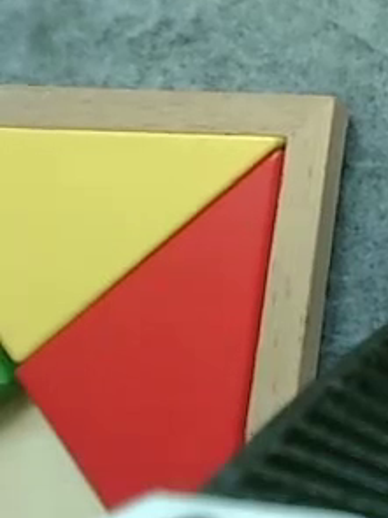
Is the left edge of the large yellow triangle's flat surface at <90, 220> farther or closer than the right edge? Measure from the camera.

farther

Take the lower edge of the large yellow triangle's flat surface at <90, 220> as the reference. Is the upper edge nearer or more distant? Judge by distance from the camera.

more distant

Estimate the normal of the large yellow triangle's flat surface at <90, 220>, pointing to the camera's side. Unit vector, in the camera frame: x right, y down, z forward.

(-0.47, -0.12, -0.87)

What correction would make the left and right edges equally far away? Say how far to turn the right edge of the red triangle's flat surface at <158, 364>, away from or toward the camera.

turn it away from the camera by 28 deg

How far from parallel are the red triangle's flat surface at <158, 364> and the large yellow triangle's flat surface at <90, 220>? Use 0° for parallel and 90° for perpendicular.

2 deg

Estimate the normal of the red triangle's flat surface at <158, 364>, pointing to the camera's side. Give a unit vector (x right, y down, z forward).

(-0.45, -0.10, -0.89)

